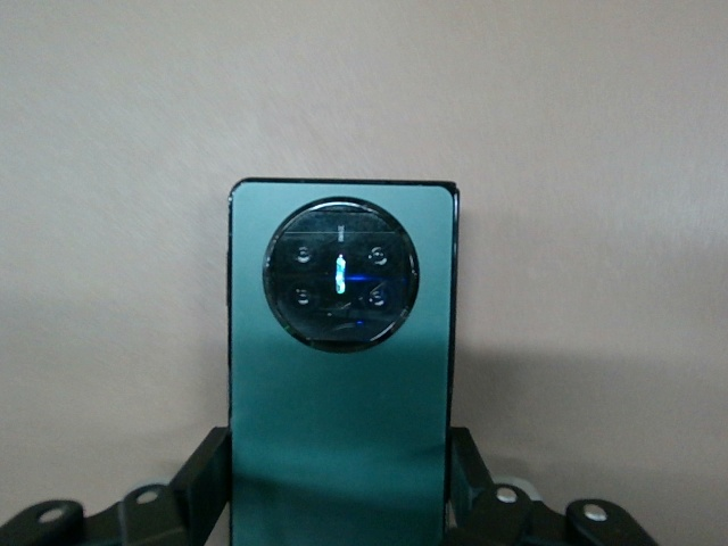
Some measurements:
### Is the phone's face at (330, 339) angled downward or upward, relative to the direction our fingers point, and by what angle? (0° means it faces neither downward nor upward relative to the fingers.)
downward by 4 degrees

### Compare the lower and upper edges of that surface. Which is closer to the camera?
the upper edge

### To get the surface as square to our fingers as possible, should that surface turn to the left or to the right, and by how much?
turn it to the right by 3 degrees

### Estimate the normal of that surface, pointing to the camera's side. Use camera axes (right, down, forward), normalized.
(-0.07, 0.15, -0.99)

